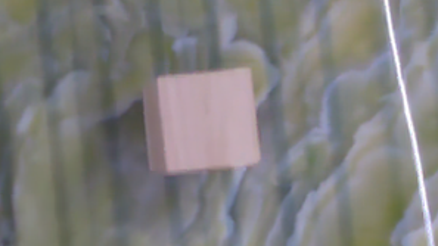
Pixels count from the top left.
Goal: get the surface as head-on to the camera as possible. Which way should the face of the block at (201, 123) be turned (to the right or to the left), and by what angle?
Turn it 18° to the left
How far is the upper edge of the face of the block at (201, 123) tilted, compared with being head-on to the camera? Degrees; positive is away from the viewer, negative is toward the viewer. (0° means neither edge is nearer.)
3
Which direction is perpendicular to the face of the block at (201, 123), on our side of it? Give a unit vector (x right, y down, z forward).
x=0.33, y=-0.04, z=-0.94
